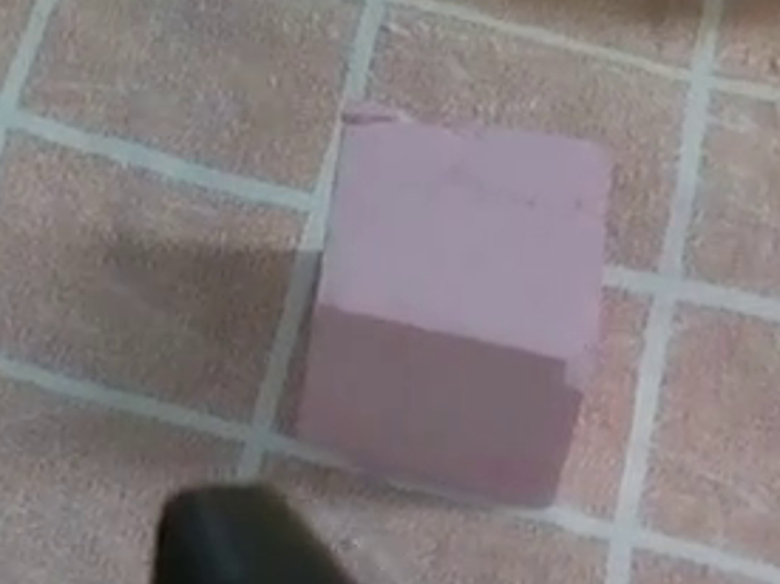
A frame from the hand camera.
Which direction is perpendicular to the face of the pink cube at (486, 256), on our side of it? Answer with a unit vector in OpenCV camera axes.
(0.12, -0.59, -0.80)

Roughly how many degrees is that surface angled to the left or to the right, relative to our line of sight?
right by 11°

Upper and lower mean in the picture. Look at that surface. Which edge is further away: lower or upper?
upper

